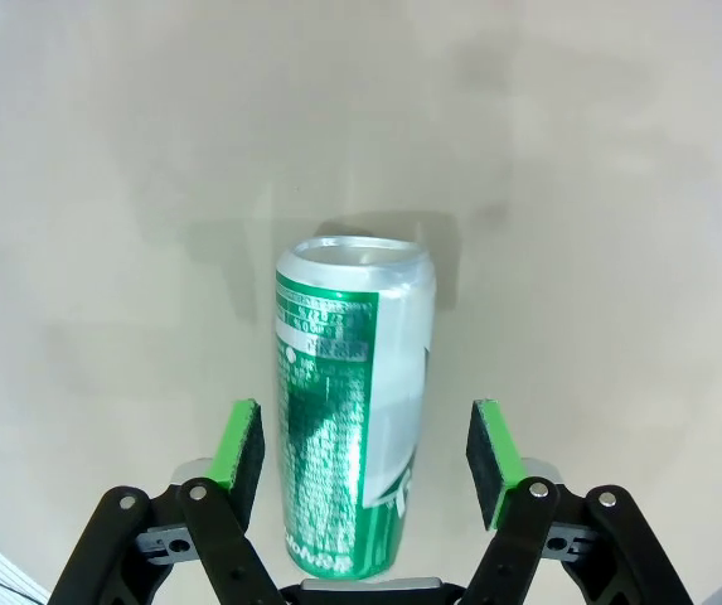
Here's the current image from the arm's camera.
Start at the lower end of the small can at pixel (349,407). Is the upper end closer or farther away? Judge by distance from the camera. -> Closer
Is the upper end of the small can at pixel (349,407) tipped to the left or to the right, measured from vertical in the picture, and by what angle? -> 2 degrees to the right
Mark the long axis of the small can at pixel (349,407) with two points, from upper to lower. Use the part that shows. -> (355,236) and (345,578)
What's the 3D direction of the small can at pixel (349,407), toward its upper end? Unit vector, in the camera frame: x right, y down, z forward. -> [0.04, -0.95, -0.32]
